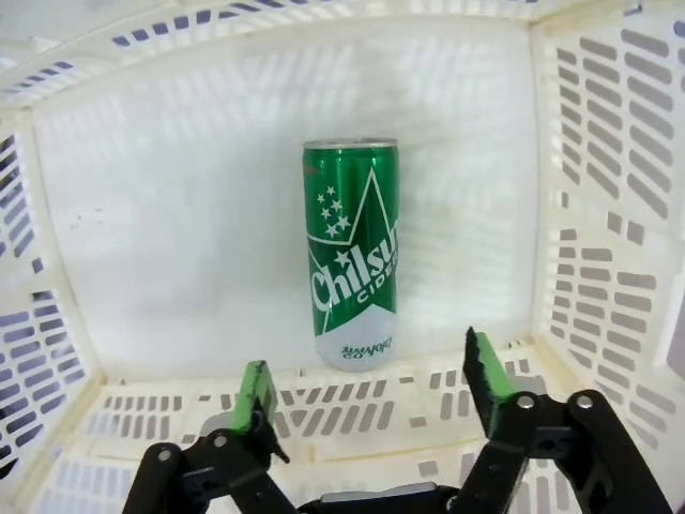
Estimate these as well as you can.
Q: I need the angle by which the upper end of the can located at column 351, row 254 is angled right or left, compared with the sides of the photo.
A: Left by 2°
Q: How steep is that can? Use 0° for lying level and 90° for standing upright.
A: 4°
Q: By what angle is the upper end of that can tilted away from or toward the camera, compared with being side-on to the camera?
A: Toward the camera by 26°
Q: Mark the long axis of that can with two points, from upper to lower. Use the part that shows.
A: column 348, row 138 and column 354, row 370
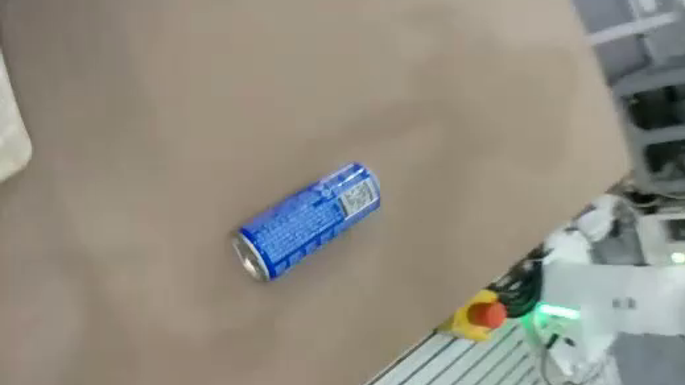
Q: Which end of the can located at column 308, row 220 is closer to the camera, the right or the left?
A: The left end
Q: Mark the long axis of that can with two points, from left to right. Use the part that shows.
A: column 242, row 265 and column 376, row 177
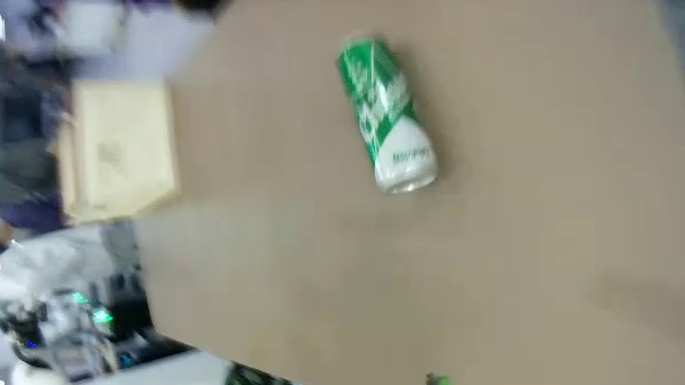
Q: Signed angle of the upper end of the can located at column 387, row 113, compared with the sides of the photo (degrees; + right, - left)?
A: -20
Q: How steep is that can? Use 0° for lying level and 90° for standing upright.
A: 1°
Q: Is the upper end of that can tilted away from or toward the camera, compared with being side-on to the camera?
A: Away from the camera
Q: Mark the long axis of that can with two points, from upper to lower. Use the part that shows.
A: column 357, row 37 and column 413, row 189
